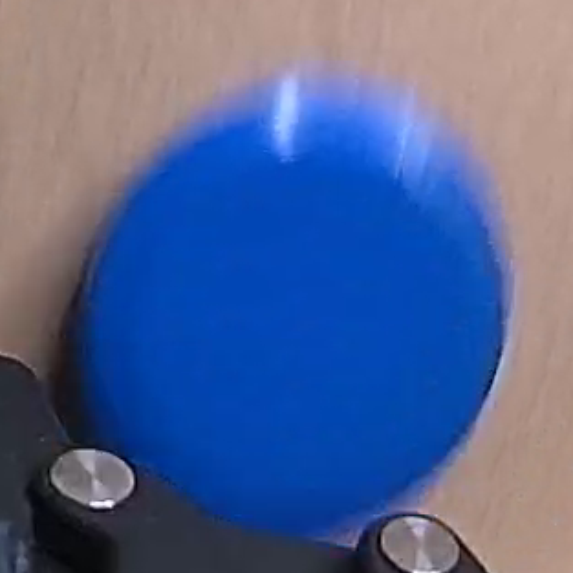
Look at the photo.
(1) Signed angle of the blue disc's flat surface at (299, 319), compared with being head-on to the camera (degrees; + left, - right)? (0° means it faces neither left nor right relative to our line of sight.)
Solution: -15
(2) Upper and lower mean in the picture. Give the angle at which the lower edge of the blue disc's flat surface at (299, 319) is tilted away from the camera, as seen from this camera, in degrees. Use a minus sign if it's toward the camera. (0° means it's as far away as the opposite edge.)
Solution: 5
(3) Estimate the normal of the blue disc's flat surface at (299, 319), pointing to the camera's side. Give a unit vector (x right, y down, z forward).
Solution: (0.24, 0.05, -0.97)
